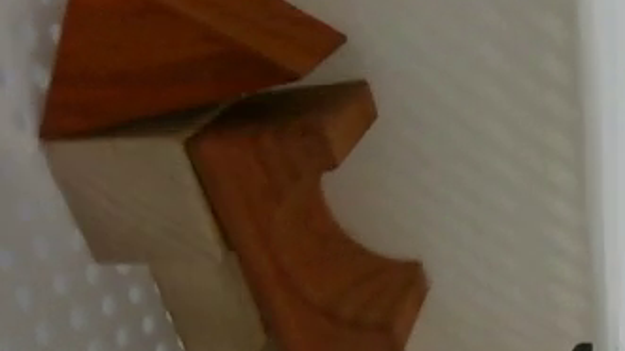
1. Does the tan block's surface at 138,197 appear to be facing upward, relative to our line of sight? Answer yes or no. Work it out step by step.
Normal (right, down, forward): x=-0.33, y=0.38, z=-0.86
Result: No
